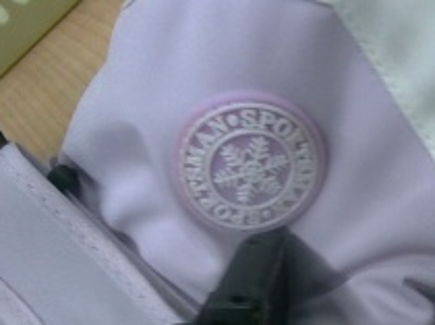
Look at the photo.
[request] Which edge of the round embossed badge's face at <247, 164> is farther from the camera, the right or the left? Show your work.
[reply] Normal (right, down, forward): x=-0.36, y=0.08, z=-0.93
Result: Left.
